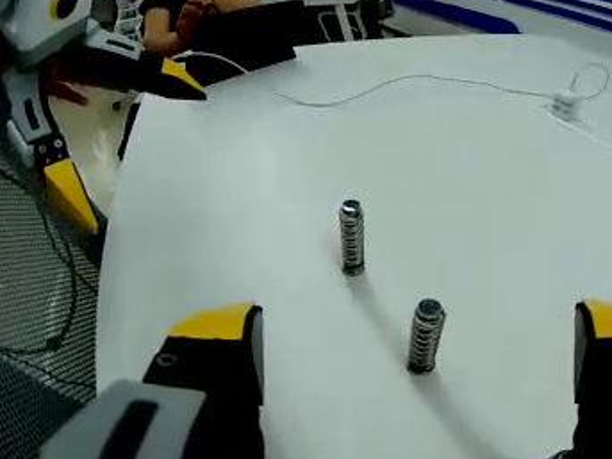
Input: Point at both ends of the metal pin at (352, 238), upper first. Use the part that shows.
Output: (351, 200) and (353, 275)
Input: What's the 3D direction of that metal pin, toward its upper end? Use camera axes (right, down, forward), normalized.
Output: [-0.08, -0.75, -0.66]
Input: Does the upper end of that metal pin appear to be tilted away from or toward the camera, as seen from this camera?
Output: toward
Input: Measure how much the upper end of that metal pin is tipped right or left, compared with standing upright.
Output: 0°
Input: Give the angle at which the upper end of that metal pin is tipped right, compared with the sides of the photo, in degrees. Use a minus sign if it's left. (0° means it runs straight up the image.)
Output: -2
